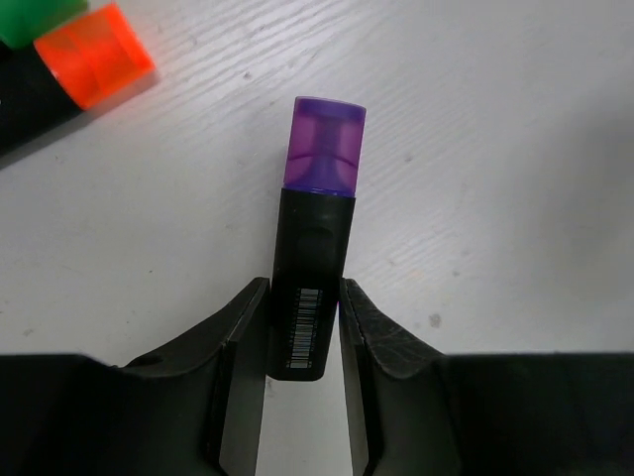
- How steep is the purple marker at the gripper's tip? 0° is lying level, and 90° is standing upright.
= 4 degrees.
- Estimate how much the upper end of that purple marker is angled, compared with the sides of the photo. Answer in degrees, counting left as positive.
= -8
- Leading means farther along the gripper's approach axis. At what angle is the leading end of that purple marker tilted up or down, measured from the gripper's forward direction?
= Up by 49 degrees.
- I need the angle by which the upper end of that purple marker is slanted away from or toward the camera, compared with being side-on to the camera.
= Toward by 11 degrees.
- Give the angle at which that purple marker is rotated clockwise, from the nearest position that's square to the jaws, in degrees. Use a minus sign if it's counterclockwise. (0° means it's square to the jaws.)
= 11
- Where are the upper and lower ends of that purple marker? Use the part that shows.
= (329,100) and (291,381)
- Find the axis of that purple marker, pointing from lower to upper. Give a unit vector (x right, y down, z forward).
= (0.13, -0.98, -0.16)
